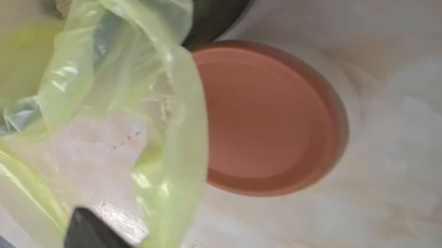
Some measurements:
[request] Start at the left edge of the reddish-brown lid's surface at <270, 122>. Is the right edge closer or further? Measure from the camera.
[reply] closer
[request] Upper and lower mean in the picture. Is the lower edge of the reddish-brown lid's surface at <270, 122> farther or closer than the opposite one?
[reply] farther
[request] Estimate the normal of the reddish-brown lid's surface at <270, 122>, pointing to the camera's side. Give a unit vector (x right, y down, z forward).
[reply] (-0.25, 0.19, -0.95)
